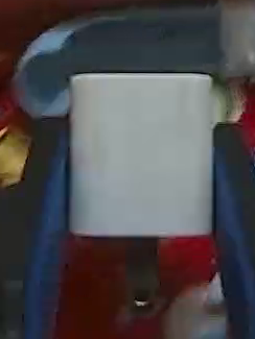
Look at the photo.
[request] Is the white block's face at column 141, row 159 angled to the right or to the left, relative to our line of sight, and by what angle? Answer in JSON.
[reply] {"direction": "right", "degrees": 2}
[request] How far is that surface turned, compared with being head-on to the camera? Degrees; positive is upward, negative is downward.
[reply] 3
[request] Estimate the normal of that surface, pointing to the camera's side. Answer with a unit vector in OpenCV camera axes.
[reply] (0.01, -0.04, -1.00)
